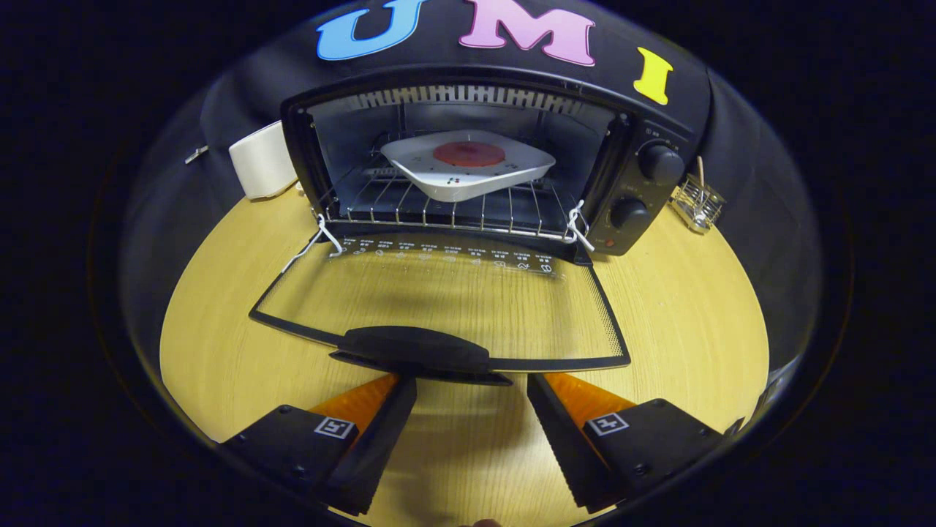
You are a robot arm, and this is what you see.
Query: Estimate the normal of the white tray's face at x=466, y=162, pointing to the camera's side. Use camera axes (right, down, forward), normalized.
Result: x=0.05, y=-0.55, z=-0.83
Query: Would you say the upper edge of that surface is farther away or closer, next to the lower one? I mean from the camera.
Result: farther away
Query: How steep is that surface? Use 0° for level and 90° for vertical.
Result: 5°
